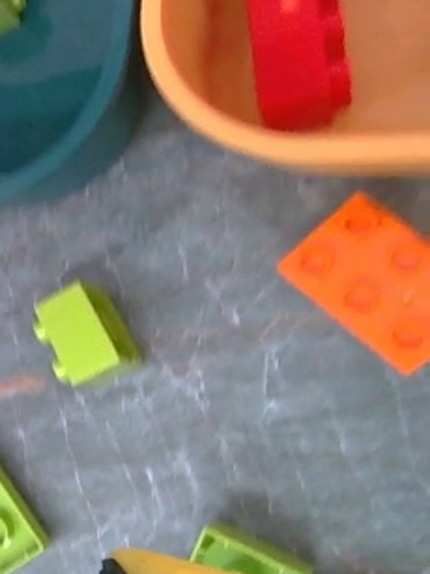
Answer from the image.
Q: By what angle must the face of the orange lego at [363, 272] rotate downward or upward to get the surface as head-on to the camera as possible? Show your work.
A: Normal (right, down, forward): x=-0.18, y=-0.13, z=-0.98
Result: Turn it 8 degrees down
